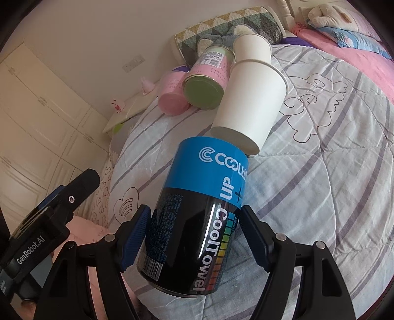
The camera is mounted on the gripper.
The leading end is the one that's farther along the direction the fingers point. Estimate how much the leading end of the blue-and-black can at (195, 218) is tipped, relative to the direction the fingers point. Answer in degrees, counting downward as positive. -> -55
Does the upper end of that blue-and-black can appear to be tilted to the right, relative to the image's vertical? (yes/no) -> yes
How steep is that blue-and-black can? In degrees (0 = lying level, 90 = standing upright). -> 4 degrees
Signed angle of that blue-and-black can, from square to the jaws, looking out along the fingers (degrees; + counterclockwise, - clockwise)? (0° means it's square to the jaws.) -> -17
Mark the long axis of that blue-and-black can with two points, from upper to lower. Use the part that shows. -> (214, 138) and (174, 295)
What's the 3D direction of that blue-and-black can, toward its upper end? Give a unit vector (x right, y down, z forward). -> [0.24, -0.89, 0.39]
